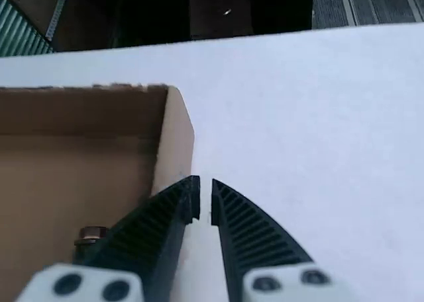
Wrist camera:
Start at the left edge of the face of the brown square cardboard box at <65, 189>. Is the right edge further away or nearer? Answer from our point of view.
nearer
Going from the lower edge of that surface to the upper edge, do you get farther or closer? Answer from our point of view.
farther
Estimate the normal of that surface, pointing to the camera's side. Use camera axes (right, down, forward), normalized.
x=-0.16, y=-0.34, z=-0.92
